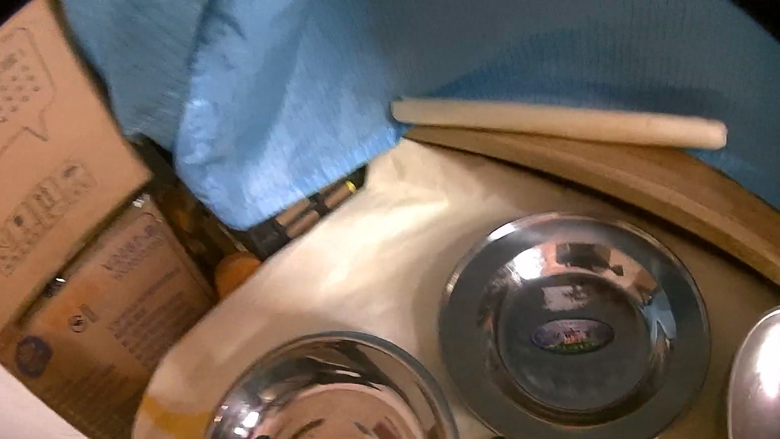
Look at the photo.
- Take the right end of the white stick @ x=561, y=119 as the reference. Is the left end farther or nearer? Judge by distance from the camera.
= Farther
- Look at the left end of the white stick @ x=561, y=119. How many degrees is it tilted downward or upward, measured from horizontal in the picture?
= Upward by 6°
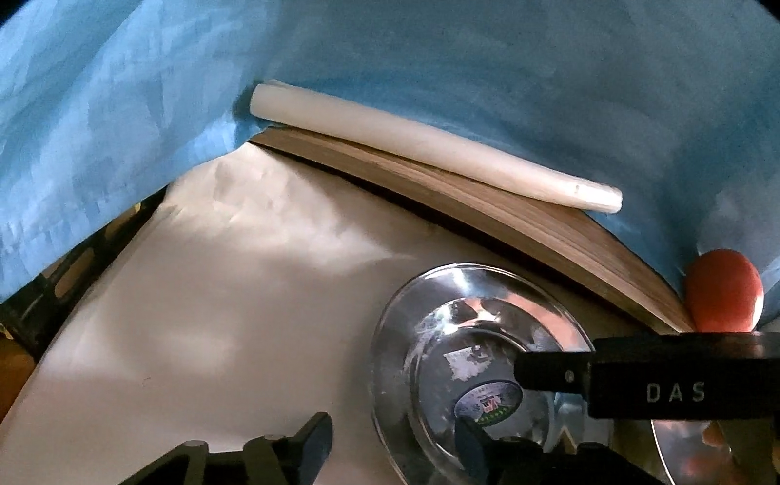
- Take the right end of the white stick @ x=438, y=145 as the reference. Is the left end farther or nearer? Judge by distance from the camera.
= Nearer
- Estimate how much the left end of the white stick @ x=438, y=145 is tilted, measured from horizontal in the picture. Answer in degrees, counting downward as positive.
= -17
